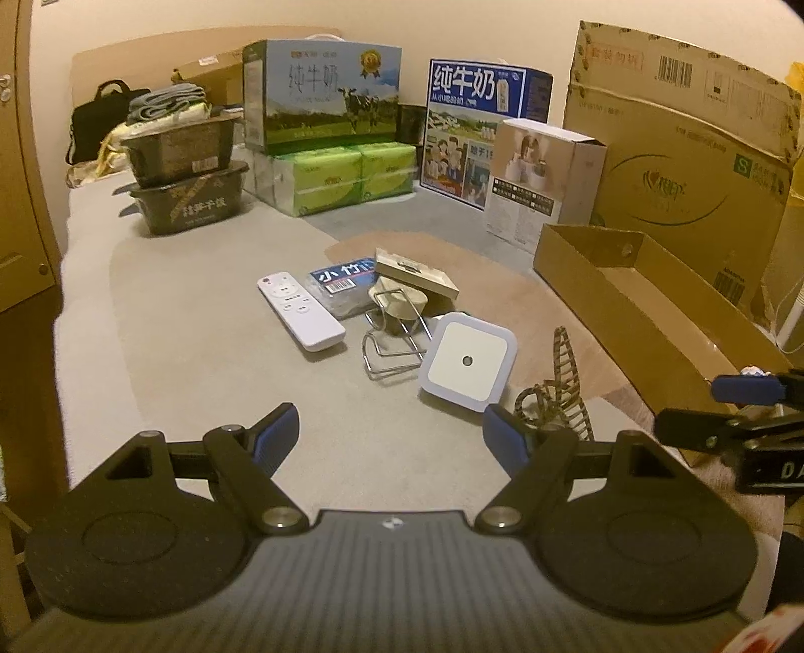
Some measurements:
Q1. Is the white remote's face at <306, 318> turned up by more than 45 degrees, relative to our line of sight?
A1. Yes

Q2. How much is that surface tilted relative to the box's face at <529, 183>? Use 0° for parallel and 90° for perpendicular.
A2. 87 degrees

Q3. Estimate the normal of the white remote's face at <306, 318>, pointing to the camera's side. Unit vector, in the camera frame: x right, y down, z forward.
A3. (0.00, -0.80, -0.60)

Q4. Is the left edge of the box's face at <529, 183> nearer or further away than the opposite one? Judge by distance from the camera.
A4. Further away

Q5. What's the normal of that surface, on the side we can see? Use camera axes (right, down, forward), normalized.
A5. (-0.76, 0.34, -0.56)

